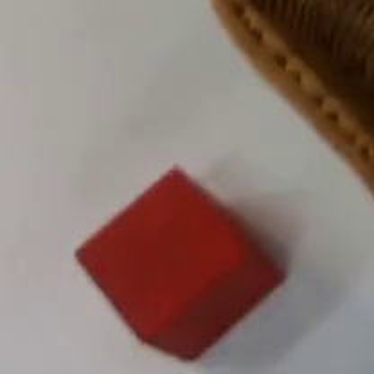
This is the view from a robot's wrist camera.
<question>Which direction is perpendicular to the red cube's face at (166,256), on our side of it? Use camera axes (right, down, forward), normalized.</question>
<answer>(-0.36, -0.32, -0.87)</answer>
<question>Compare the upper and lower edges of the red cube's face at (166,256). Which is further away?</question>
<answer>the upper edge</answer>
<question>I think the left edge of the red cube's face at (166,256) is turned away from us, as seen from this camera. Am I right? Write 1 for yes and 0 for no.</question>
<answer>1</answer>
